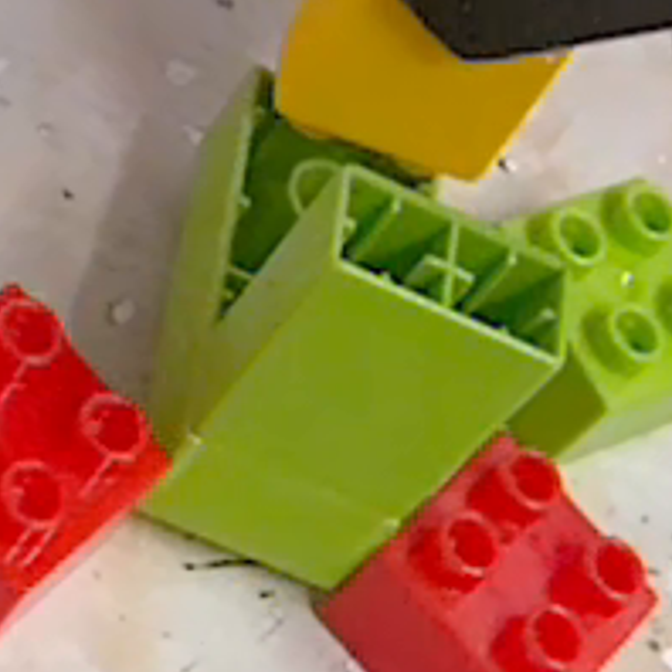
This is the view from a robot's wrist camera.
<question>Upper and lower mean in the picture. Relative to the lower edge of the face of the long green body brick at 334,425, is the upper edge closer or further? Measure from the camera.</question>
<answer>Closer.</answer>
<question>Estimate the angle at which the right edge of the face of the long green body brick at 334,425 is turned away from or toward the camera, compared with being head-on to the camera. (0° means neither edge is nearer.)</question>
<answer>2° toward.</answer>
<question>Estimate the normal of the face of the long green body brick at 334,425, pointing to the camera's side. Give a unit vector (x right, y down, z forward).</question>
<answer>(-0.02, 0.71, -0.71)</answer>
